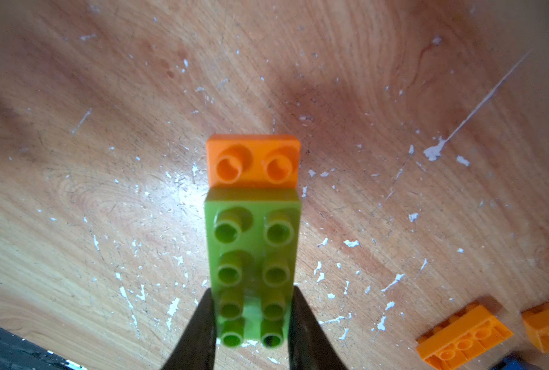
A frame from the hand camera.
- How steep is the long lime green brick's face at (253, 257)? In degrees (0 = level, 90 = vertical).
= 2 deg
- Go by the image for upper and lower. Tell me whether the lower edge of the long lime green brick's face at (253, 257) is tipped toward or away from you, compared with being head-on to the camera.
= Away from me
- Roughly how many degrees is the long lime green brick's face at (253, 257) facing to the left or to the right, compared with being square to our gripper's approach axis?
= 0 deg
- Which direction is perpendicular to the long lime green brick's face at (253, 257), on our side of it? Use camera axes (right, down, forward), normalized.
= (0.09, 0.38, -0.92)
